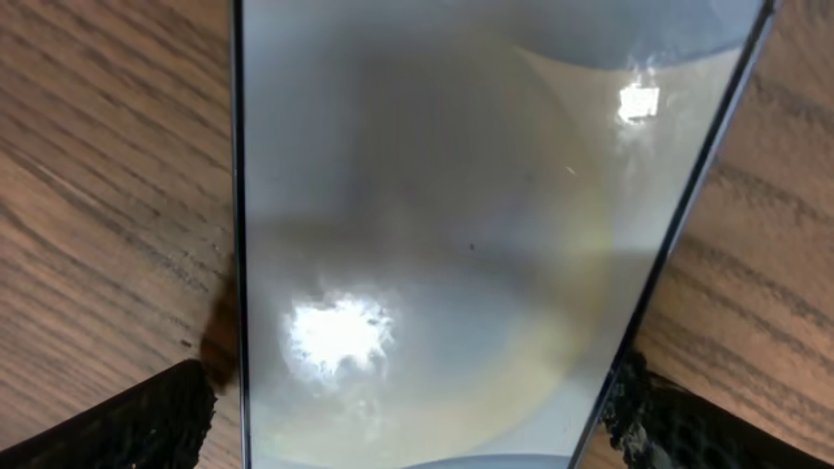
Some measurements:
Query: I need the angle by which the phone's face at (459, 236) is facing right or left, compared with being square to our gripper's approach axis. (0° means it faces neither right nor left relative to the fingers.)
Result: 1° left
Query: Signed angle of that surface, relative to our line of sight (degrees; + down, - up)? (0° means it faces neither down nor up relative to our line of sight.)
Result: 25
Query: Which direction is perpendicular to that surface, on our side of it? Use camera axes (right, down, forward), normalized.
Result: (-0.02, 0.42, -0.91)
